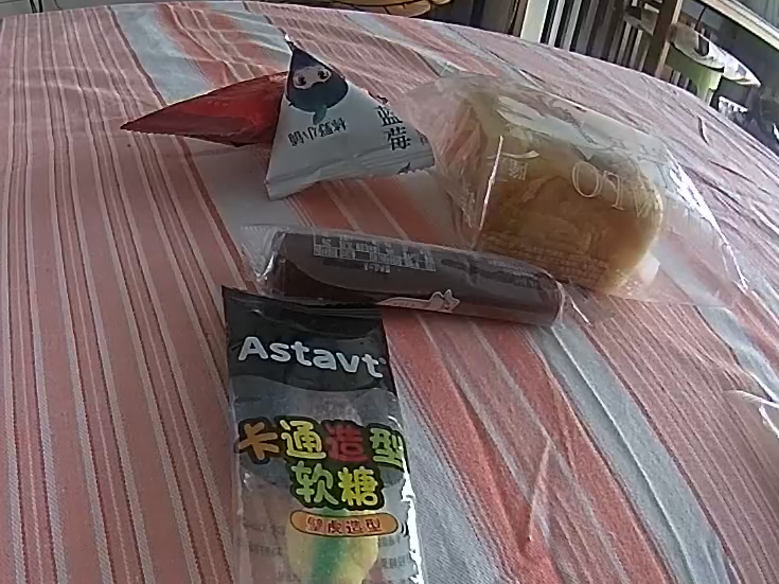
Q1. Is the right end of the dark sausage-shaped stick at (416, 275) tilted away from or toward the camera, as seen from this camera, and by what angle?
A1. Away by 28 deg.

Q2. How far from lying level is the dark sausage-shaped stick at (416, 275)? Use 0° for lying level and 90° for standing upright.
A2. 4 deg.

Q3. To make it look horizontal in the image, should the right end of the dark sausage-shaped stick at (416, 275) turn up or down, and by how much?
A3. Turn it up by 8 deg.

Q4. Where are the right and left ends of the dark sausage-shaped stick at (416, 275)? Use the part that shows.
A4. (562, 300) and (267, 258)

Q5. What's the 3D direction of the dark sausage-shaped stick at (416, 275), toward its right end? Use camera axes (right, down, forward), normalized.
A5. (0.91, 0.09, 0.41)

